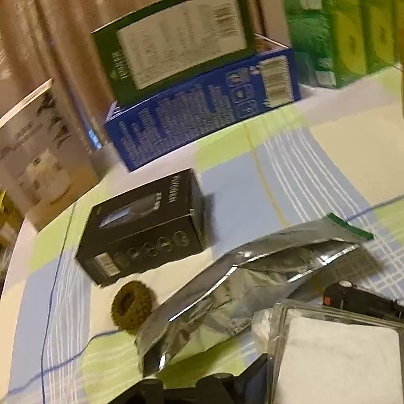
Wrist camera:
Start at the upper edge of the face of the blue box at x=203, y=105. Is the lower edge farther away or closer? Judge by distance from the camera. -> Farther away.
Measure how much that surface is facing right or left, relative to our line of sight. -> 7° right.
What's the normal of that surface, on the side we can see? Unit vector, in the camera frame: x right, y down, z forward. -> [0.15, 0.52, -0.84]
